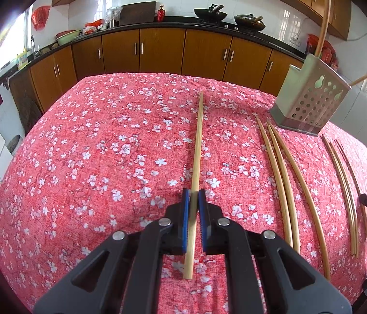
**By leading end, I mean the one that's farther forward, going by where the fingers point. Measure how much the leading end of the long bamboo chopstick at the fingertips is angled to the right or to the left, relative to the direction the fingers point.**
Right by 5°

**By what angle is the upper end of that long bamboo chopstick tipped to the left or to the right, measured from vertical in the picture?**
Right by 4°

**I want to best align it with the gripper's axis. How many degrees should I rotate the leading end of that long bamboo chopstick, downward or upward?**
Turn it down by 35°

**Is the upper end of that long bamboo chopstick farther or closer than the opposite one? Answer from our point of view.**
Farther

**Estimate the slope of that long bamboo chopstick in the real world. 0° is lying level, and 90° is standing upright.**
1°

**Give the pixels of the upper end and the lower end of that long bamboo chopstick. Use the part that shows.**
201,91 and 187,279

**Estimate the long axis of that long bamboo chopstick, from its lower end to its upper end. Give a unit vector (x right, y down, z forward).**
[0.11, -0.77, 0.63]

